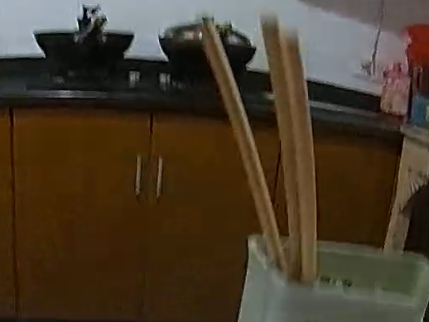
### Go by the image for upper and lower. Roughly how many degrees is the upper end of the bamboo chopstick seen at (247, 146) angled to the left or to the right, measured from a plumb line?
23° left.

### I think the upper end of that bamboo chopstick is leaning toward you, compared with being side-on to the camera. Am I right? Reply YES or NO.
YES

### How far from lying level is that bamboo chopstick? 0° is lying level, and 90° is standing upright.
66°.

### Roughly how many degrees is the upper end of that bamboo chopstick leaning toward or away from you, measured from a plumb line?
7° toward.

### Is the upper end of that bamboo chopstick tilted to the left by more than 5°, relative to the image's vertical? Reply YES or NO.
YES

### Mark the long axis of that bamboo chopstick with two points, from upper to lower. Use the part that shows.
(202, 20) and (281, 276)

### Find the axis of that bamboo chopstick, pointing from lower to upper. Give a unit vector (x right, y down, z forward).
x=-0.28, y=-0.93, z=-0.25

